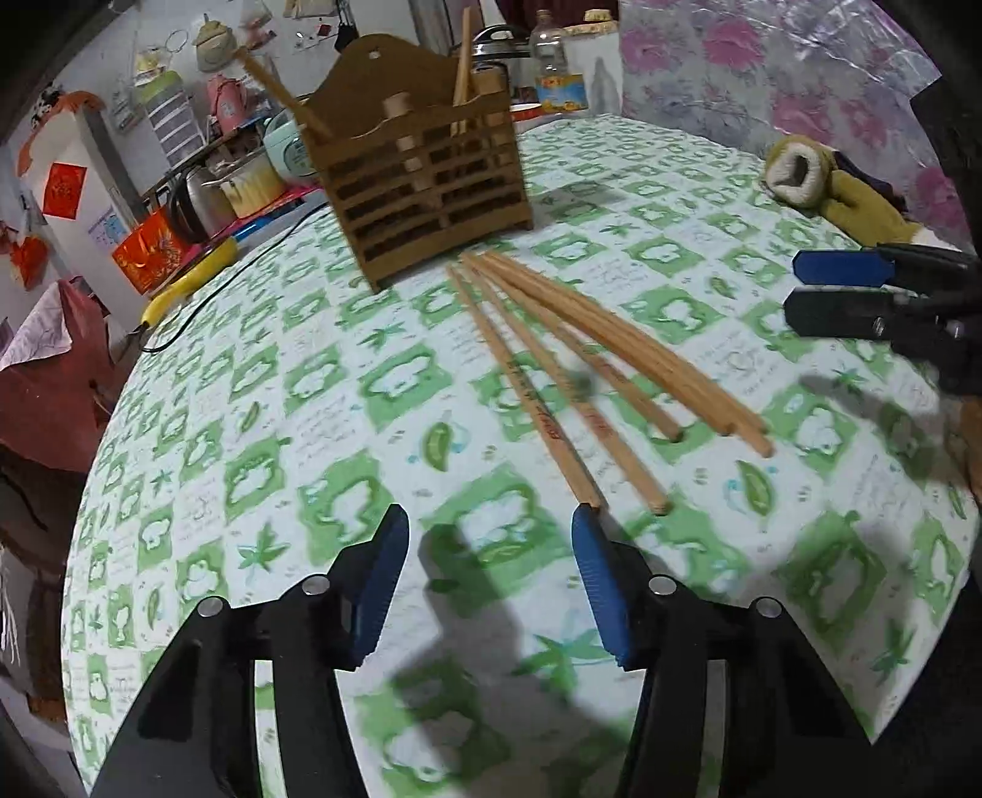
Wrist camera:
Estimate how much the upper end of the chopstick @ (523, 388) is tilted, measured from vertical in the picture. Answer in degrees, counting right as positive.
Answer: -32
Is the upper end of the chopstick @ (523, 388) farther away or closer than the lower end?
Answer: Farther away
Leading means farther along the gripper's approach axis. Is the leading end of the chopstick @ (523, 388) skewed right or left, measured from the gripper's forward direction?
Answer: Left
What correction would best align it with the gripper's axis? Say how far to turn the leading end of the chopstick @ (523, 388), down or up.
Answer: Turn it 31° down
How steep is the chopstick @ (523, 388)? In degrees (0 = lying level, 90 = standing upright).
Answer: 0°
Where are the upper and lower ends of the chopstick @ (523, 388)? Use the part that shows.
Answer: (446, 267) and (597, 511)
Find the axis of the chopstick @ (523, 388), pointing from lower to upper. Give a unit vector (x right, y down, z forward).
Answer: x=-0.34, y=-0.65, z=0.68
